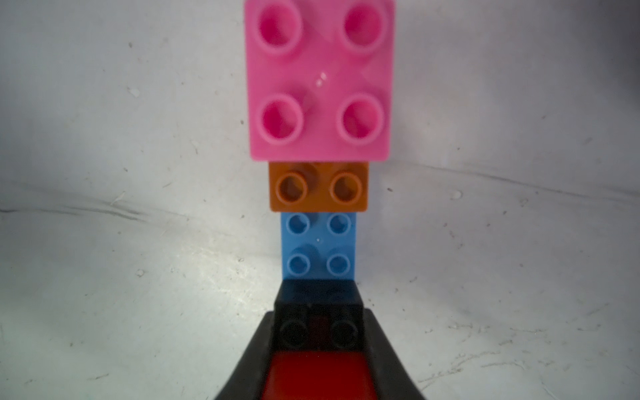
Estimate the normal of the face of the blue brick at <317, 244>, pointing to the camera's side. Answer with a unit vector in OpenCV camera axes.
x=0.03, y=0.22, z=-0.97

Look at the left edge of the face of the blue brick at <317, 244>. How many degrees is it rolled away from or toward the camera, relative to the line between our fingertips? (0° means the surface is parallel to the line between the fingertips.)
Toward the camera by 1 degree

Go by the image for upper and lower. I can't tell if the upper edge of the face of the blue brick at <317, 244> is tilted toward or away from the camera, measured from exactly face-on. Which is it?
Toward the camera

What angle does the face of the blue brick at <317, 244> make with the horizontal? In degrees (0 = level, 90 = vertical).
2 degrees

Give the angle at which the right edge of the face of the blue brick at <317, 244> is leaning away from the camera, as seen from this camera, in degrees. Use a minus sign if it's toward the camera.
1

